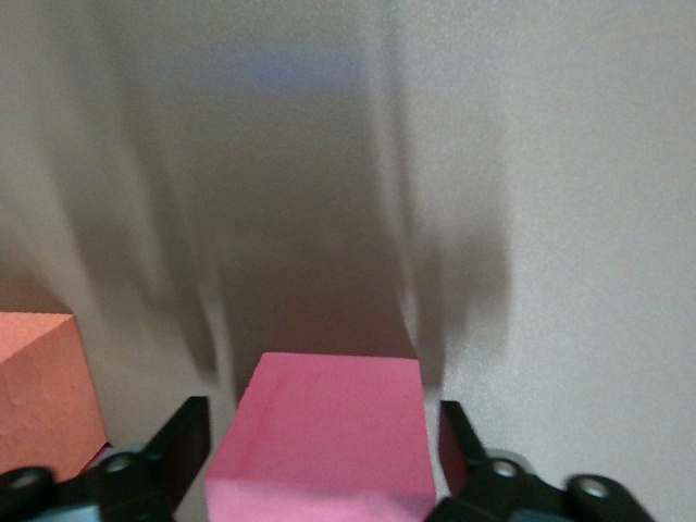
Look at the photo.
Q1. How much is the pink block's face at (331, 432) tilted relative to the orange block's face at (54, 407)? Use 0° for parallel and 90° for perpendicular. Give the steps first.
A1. Normal (right, down, forward): x=0.03, y=-0.94, z=-0.34
Other normal: x=0.99, y=0.02, z=-0.13
Result: 87°

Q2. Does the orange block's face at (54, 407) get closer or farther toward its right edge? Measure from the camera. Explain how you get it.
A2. Normal (right, down, forward): x=0.99, y=0.02, z=-0.13
Result: farther

